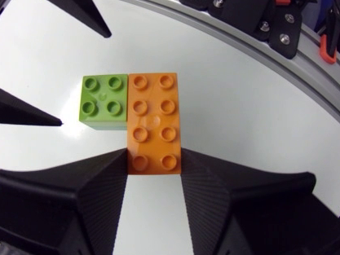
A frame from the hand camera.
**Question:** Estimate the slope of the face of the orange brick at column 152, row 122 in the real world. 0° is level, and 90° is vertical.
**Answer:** 7 degrees

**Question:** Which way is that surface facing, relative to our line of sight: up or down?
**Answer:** up

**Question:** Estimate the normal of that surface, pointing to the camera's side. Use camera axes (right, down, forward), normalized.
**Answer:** (0.05, -0.16, -0.99)

